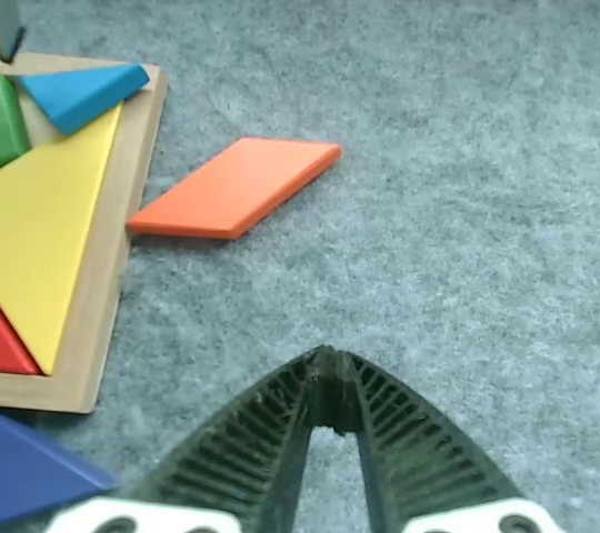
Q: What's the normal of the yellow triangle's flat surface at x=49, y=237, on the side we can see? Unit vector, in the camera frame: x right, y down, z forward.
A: x=-0.04, y=-0.29, z=-0.96
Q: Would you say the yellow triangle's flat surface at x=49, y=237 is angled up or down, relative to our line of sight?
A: up
